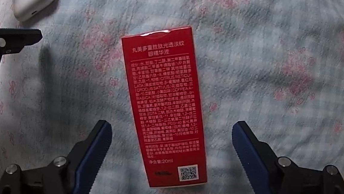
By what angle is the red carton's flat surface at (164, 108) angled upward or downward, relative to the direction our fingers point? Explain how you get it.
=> Normal (right, down, forward): (-0.02, 0.18, -0.98)
Fingers: (-0.01, -0.37, 0.93)
Result: Up by 12 degrees
